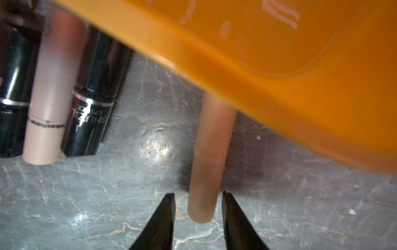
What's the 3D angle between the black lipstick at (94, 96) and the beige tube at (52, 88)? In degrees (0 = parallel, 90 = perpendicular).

2°

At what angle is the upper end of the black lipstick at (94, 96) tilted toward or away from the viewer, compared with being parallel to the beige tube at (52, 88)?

0°

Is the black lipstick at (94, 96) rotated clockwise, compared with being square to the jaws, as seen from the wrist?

yes

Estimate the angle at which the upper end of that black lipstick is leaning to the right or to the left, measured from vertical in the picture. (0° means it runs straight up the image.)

right by 16°

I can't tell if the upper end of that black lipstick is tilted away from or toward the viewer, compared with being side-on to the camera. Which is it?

toward

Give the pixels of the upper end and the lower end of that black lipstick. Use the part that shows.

(111, 37) and (76, 157)

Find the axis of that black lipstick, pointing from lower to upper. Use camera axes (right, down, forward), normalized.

(0.44, -0.87, -0.22)

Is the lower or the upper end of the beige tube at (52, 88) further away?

lower

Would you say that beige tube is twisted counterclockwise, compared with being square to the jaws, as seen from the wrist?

no

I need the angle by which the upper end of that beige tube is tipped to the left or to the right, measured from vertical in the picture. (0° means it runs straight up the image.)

right by 10°

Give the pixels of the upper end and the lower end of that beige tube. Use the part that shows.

(66, 10) and (38, 164)

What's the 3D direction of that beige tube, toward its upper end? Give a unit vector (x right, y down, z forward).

(0.42, -0.88, -0.24)

